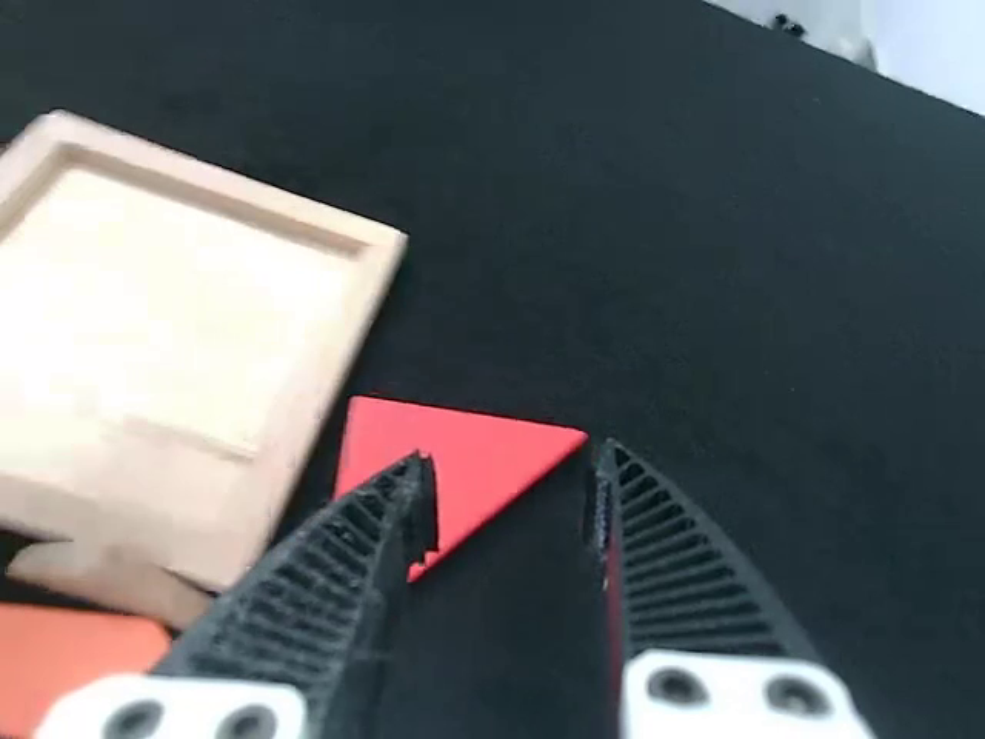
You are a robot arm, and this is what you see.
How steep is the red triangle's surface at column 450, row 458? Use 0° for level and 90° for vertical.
3 degrees

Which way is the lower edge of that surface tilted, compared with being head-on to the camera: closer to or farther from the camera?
Closer

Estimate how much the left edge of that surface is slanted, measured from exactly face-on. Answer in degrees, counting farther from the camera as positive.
-10

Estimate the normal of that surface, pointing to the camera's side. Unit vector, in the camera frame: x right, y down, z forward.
[0.23, -0.44, -0.87]

